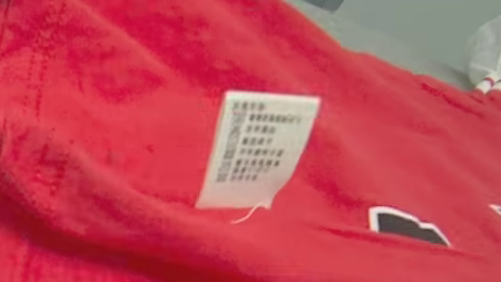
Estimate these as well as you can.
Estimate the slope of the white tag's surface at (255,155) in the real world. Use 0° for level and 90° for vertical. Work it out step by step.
Normal (right, down, forward): [0.32, 0.67, -0.67]
Up: [0.52, -0.63, -0.58]
Result: 83 degrees.
